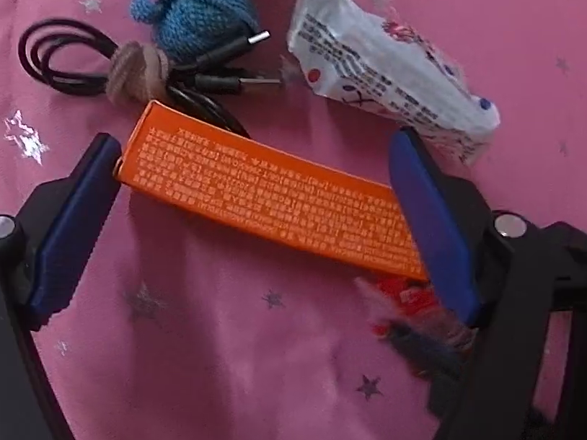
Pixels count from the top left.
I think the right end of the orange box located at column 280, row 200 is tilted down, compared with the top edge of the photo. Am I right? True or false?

True

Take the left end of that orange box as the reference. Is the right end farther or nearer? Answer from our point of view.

Farther

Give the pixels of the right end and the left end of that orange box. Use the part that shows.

column 437, row 250 and column 129, row 136

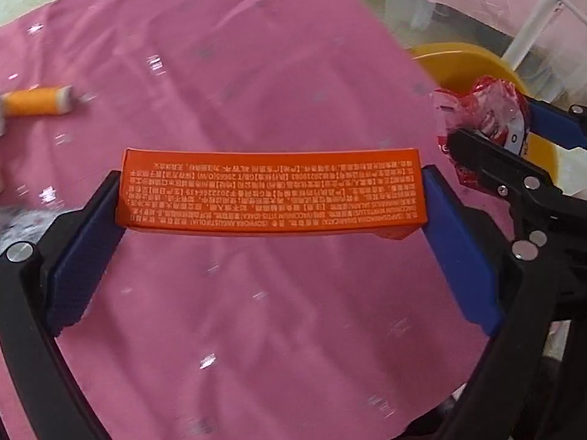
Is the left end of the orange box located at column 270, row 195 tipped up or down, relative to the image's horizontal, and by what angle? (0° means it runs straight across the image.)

0 deg

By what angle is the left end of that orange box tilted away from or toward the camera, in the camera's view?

Toward by 1 deg

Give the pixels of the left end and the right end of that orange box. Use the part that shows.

column 116, row 189 and column 424, row 187

